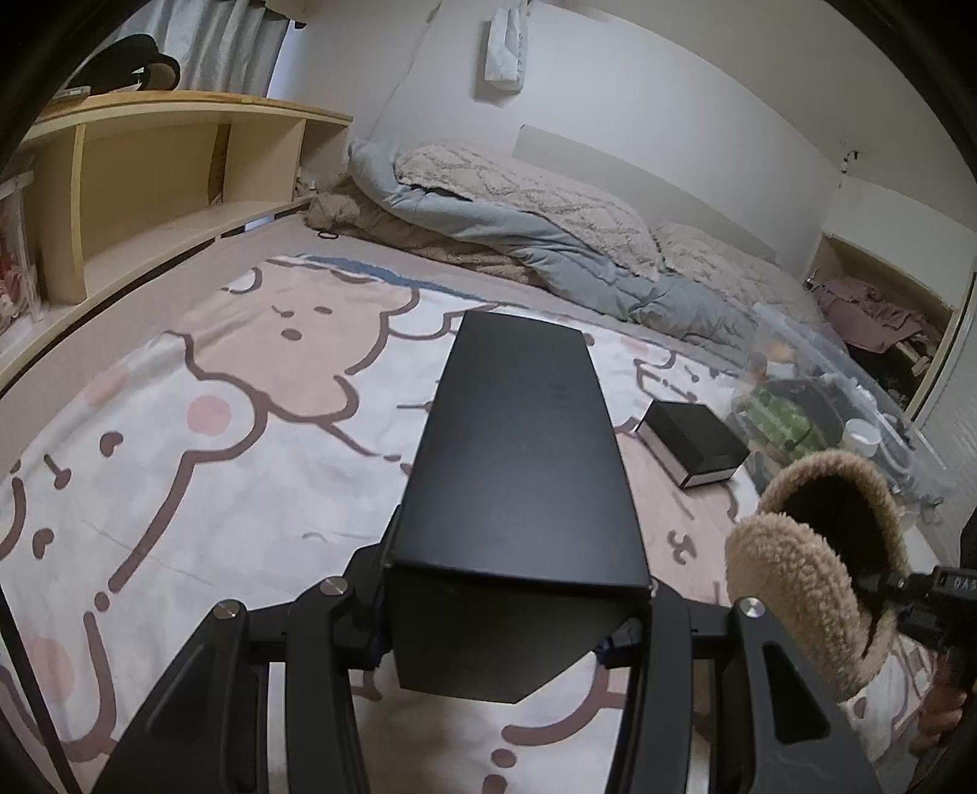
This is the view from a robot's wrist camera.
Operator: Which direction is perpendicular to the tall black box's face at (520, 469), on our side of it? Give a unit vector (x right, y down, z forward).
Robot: x=0.13, y=-0.81, z=-0.57
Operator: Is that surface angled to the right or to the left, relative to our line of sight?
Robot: Right
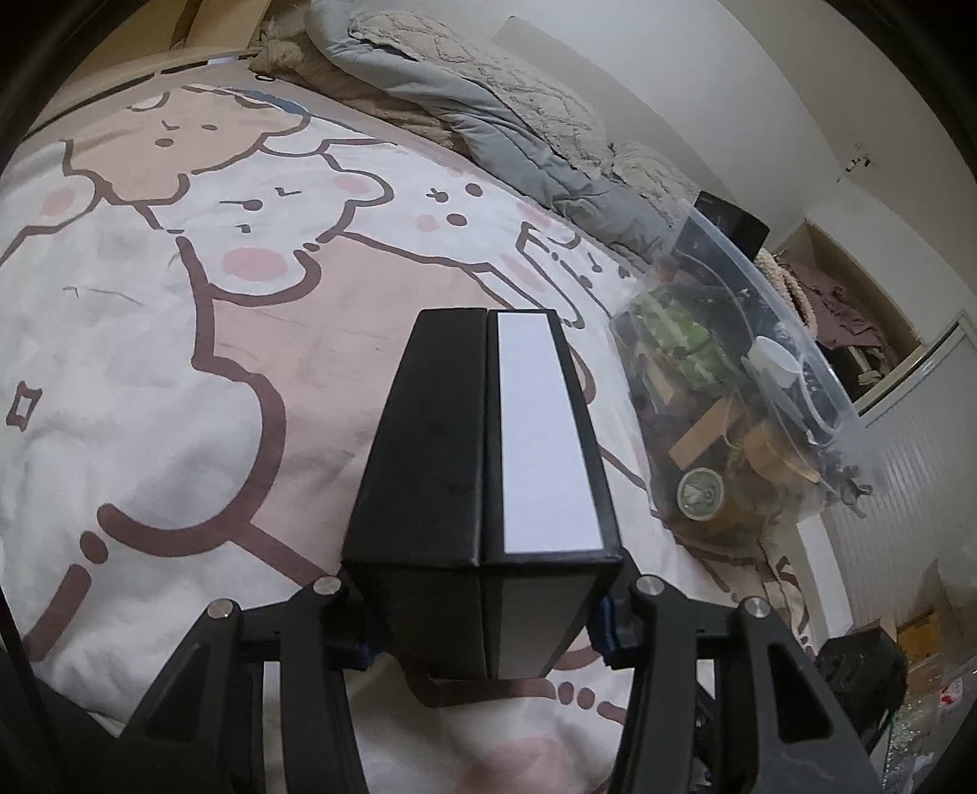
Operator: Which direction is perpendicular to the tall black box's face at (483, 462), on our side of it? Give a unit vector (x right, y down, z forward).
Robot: x=-0.03, y=-0.77, z=-0.64
